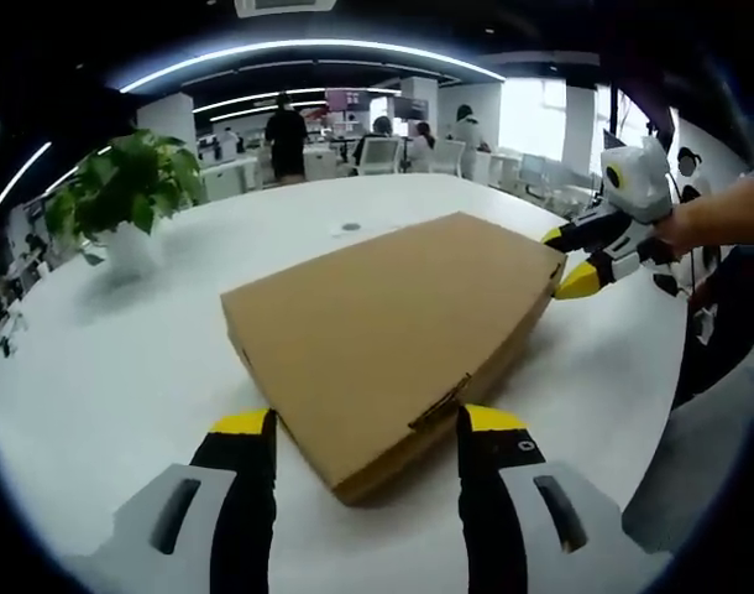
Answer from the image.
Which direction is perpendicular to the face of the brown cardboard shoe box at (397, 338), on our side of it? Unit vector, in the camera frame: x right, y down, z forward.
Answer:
(0.01, -0.79, -0.61)
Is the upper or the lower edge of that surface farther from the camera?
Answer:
the upper edge
